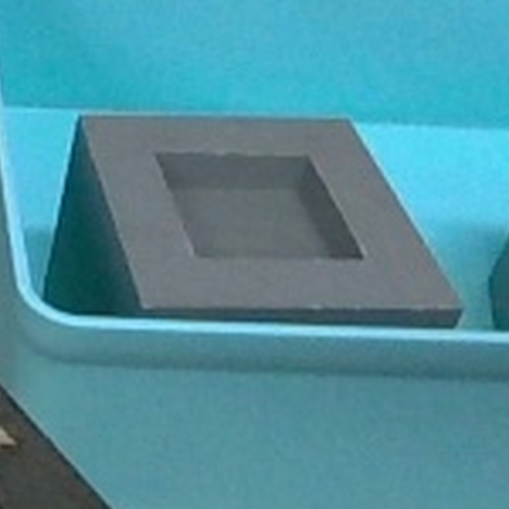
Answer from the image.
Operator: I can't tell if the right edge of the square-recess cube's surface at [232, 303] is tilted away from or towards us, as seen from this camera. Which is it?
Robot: away from us
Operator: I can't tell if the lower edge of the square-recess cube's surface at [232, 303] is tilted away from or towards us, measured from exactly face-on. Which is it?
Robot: towards us
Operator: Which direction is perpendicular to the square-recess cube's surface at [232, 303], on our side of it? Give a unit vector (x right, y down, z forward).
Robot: x=0.22, y=-0.76, z=-0.61
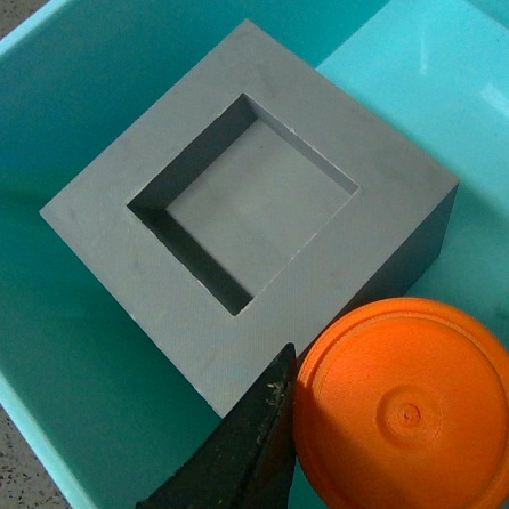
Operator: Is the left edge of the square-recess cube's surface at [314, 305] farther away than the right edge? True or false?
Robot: true
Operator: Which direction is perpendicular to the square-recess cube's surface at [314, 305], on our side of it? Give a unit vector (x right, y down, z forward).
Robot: x=-0.30, y=-0.27, z=-0.91
